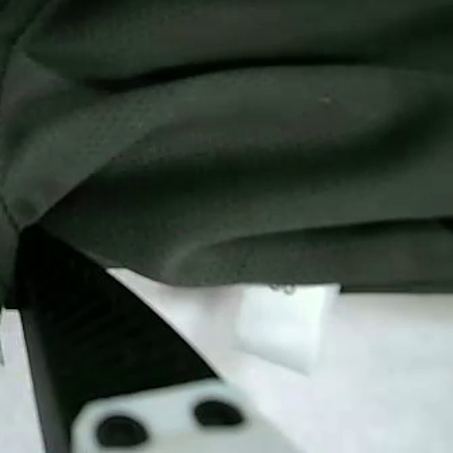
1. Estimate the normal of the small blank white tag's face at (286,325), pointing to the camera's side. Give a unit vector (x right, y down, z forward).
x=0.16, y=0.43, z=-0.89
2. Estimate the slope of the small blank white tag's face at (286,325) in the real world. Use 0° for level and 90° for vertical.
4°
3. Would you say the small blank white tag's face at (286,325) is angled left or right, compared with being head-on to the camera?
Right
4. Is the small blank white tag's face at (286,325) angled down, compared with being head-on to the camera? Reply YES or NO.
YES
